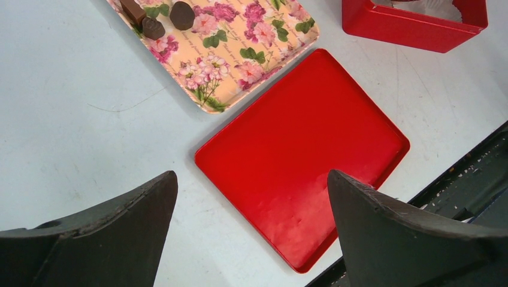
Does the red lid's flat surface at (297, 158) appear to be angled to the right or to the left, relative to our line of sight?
right

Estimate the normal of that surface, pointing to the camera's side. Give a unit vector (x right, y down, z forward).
x=0.19, y=-0.18, z=-0.96

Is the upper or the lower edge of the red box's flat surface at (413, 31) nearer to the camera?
upper

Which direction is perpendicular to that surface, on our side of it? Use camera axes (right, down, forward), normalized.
x=-0.06, y=0.98, z=-0.20

